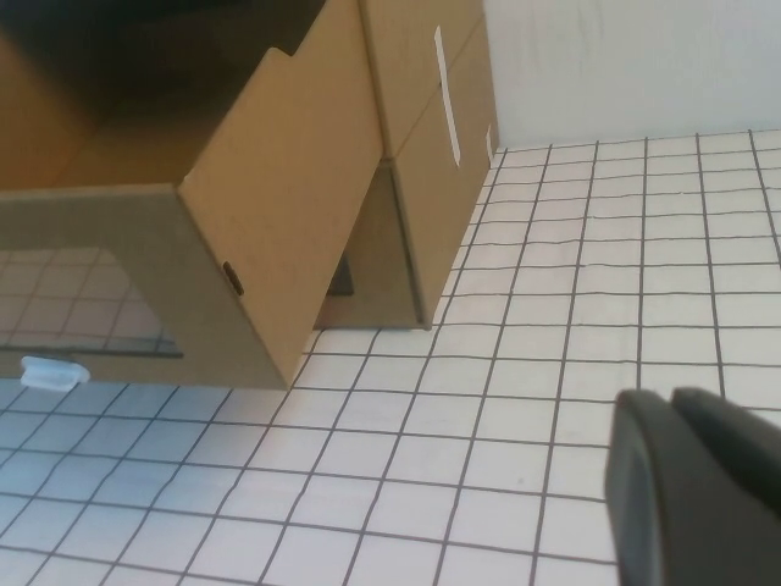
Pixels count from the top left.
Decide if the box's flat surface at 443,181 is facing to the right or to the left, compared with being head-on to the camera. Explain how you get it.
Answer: Normal (right, down, forward): [0.95, 0.03, -0.32]
Result: To the right
